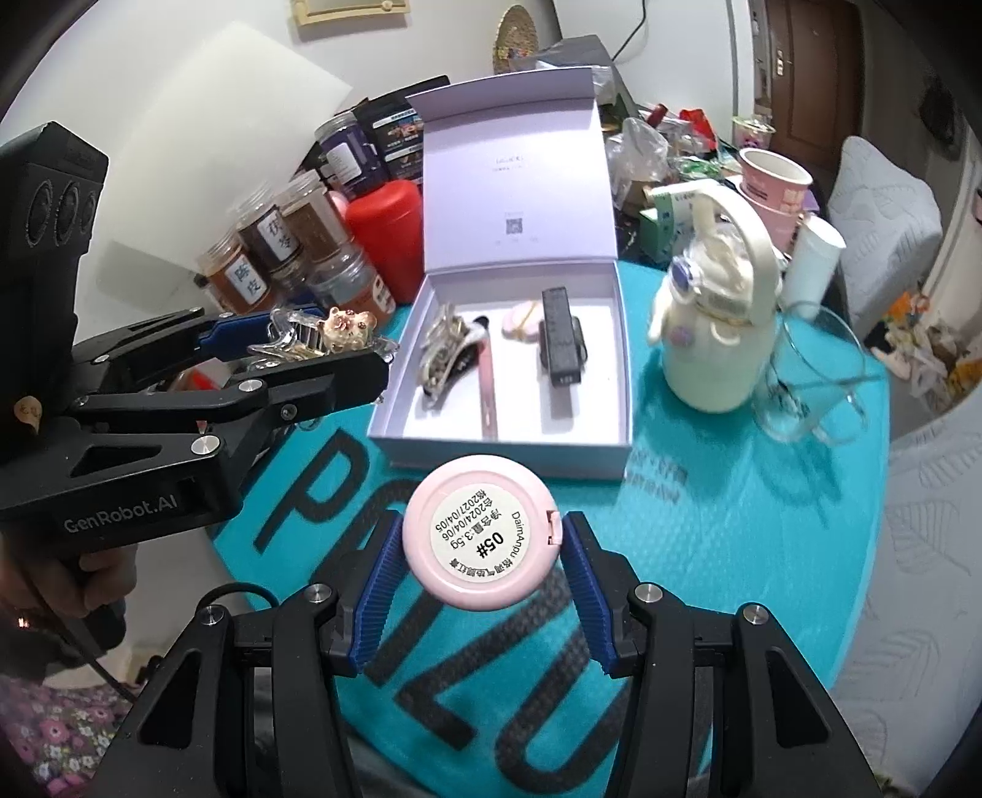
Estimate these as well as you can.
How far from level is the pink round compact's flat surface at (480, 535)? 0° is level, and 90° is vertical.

13 deg

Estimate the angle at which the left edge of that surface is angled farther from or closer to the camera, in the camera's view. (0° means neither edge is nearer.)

6 deg farther

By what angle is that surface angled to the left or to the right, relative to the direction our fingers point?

8 deg left

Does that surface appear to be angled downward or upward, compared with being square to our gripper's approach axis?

up

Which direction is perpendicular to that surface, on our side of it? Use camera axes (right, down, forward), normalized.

(-0.09, -0.42, -0.91)

